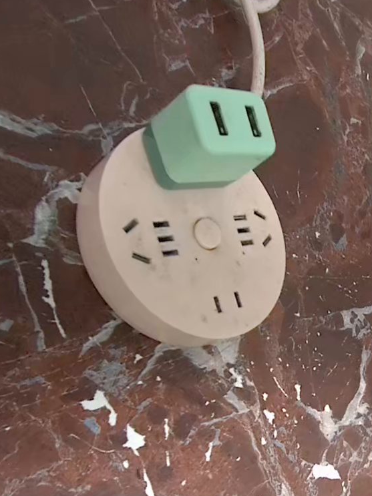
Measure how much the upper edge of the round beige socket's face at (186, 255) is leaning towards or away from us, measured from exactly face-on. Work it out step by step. Normal (right, down, forward): [0.46, -0.26, -0.85]
Result: 17 deg away.
